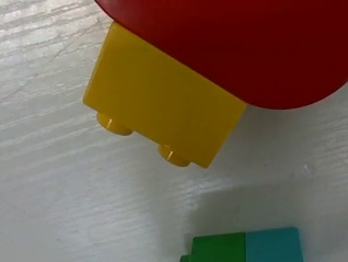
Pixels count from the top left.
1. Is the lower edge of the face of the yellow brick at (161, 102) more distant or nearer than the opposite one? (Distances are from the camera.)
more distant
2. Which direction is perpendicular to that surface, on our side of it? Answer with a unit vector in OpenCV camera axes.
x=-0.13, y=0.39, z=-0.91
